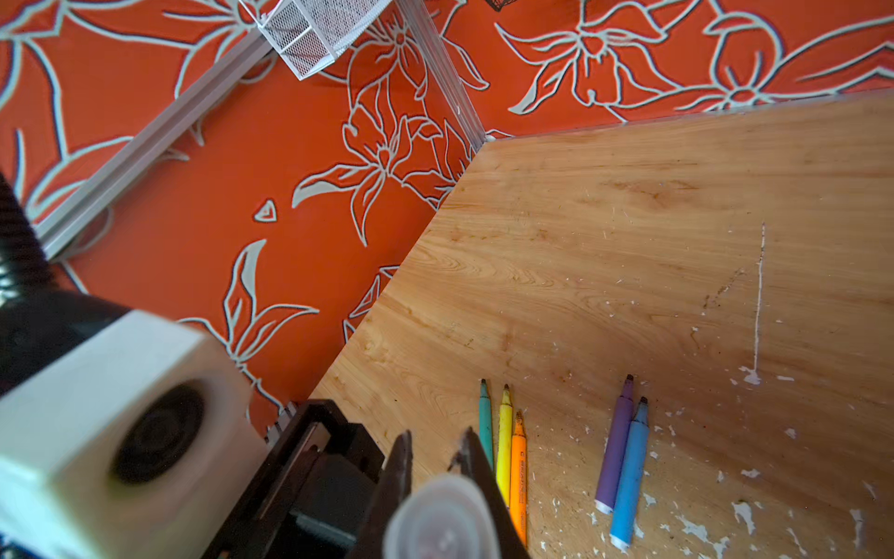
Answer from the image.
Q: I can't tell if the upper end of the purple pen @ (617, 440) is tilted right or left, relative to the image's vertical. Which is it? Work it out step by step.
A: Ends: upper (631, 375); lower (602, 512)
Result: right
